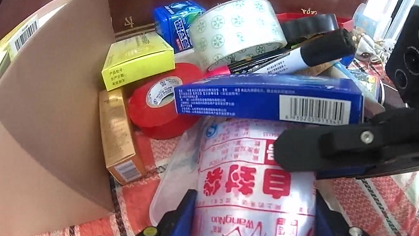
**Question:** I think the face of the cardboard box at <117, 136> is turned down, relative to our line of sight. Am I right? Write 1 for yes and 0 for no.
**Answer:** 0

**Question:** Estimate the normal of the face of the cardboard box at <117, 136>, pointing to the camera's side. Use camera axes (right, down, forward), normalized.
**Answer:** [-0.06, -0.65, -0.76]

